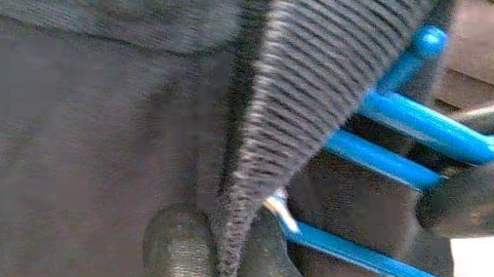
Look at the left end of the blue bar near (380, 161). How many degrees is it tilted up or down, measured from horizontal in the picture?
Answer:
23° up
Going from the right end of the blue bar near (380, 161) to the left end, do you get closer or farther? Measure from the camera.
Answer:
Closer
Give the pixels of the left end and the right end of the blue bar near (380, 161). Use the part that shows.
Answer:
(328, 139) and (438, 185)
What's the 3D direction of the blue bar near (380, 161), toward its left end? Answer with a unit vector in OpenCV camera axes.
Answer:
(-0.82, -0.31, -0.48)
